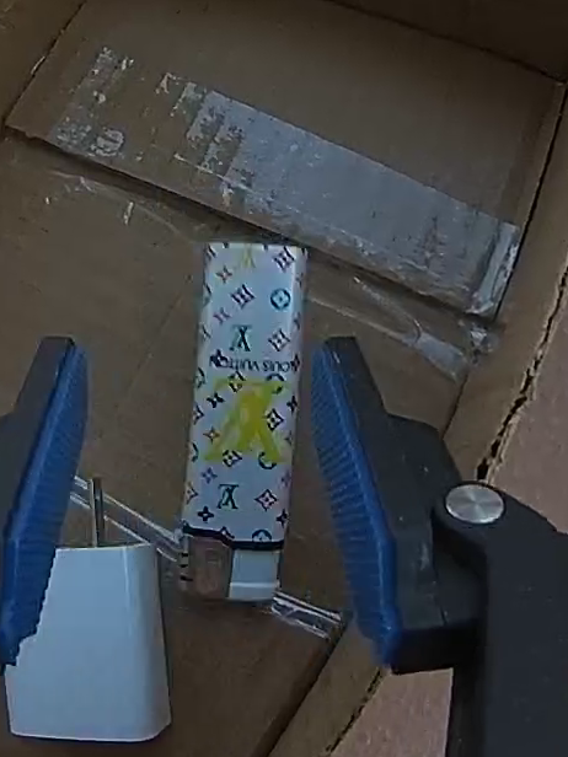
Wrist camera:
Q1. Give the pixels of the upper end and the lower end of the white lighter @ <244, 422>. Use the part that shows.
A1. <260, 242> and <225, 600>

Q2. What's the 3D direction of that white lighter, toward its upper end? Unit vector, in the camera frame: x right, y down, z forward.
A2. [0.07, -0.98, 0.17]

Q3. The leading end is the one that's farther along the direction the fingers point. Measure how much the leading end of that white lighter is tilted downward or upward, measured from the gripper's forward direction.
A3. up by 49°

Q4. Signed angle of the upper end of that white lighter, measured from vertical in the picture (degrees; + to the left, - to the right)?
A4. -6

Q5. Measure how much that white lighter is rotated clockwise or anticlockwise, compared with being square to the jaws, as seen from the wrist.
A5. clockwise by 8°

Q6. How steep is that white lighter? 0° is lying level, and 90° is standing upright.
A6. 0°

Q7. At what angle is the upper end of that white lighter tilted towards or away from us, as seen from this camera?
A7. away by 7°

